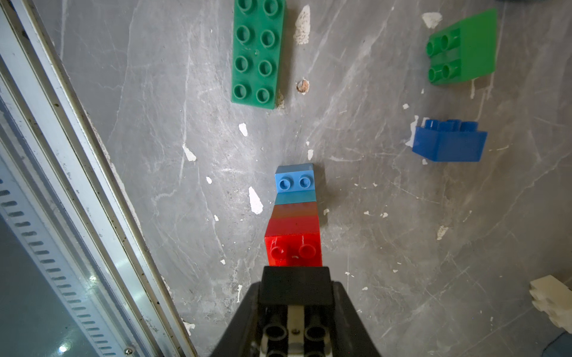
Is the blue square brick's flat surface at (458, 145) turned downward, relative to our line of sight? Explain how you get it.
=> Normal (right, down, forward): [-0.11, 0.35, -0.93]
Result: Yes.
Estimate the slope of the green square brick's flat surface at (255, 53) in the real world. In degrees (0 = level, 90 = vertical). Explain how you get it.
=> Normal (right, down, forward): [-0.03, 0.35, -0.93]
Up: [-0.07, 0.33, -0.94]
Result: 3 degrees.
